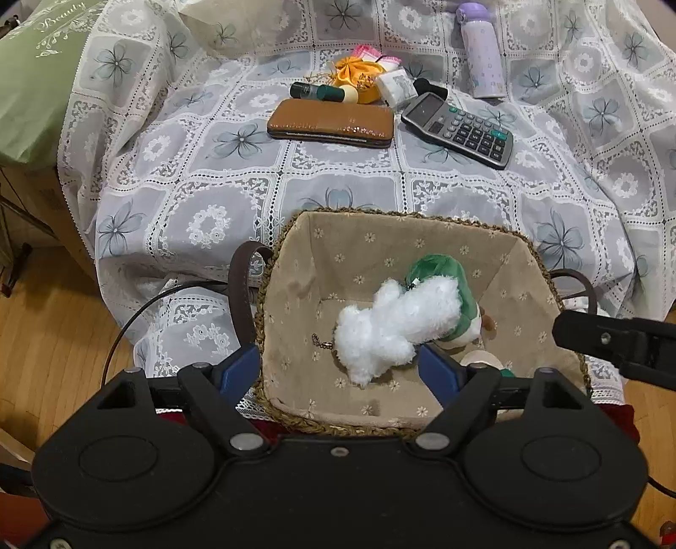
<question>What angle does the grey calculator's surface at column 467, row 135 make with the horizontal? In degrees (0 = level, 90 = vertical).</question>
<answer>3°</answer>
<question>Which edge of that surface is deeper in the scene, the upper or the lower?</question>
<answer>the upper edge</answer>
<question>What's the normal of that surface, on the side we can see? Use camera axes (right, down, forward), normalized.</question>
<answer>x=0.03, y=-0.53, z=-0.85</answer>
